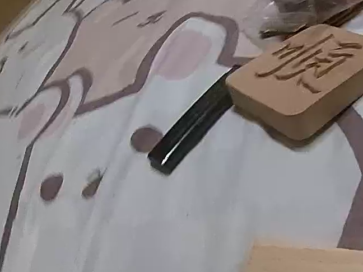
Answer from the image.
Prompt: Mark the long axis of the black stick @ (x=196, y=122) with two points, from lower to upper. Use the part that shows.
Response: (x=155, y=171) and (x=239, y=76)

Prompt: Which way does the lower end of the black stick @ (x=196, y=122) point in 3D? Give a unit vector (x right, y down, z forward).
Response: (-0.65, 0.71, -0.29)

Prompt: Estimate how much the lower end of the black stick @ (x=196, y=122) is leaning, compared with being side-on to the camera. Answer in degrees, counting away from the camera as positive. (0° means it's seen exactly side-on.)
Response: -21

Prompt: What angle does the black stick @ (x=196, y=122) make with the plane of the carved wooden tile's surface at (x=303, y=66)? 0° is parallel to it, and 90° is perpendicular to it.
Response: 4 degrees

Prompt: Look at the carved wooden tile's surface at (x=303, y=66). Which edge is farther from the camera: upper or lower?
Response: upper

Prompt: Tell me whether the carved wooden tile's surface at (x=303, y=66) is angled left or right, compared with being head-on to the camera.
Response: left

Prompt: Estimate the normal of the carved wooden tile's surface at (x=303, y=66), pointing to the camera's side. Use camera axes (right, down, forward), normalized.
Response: (-0.45, -0.72, -0.54)

